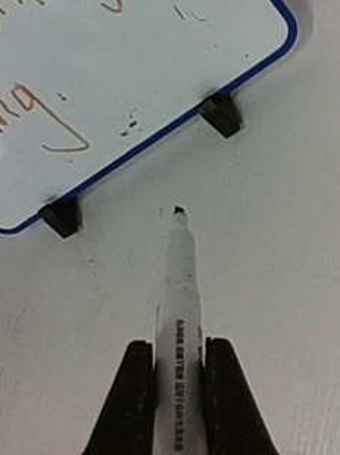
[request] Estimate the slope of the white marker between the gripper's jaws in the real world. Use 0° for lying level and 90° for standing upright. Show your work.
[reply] Ends: upper 182,208; lower 177,454
Axis, lower to upper (right, down, forward): (0.03, -0.51, 0.86)
Up: (-0.59, -0.22, -0.78)
Result: 35°
